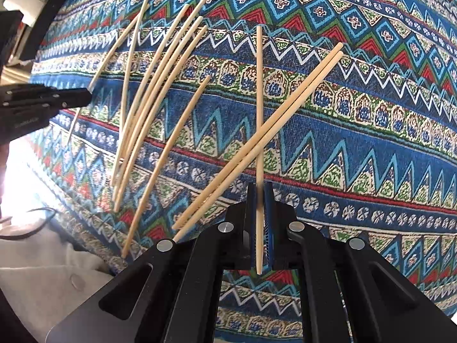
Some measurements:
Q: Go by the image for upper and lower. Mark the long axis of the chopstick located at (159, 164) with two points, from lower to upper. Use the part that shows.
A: (123, 257) and (209, 75)
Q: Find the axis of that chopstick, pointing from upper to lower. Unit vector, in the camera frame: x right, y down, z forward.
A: x=-0.49, y=0.86, z=0.15
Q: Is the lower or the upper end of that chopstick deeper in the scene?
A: Lower.
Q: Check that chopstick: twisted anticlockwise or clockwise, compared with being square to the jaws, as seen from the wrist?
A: Clockwise.
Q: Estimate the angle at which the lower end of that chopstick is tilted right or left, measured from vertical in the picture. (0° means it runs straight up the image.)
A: Left by 25°.
